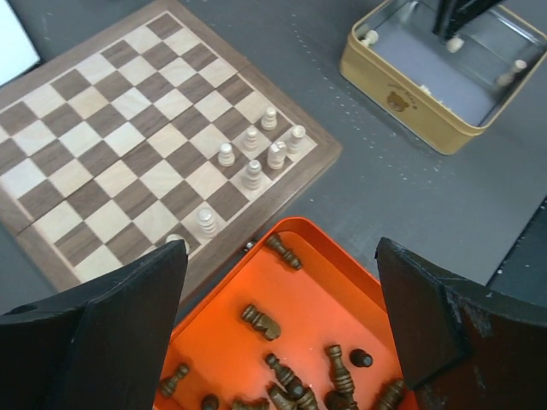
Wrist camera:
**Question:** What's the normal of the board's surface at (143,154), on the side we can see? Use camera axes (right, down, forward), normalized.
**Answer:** (0.09, -0.33, -0.94)

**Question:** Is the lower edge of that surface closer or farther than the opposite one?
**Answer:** Closer

